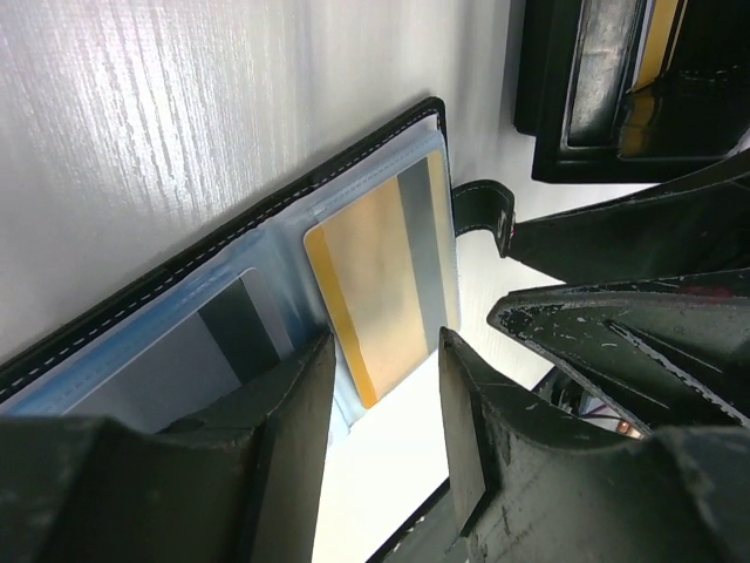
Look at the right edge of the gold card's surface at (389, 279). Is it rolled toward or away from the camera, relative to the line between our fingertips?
away from the camera

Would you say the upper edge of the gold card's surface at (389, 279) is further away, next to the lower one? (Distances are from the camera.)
no

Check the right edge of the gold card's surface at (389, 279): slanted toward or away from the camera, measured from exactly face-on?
away from the camera

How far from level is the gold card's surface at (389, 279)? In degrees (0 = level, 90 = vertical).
2 degrees

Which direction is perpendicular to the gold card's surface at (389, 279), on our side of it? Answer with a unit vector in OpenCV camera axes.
[0.70, 0.34, -0.63]

